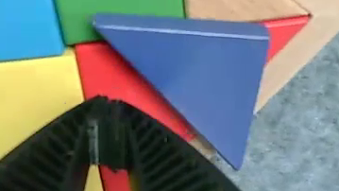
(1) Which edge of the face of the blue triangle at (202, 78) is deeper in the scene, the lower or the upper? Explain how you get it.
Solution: Normal (right, down, forward): x=0.06, y=0.60, z=-0.79
Result: lower
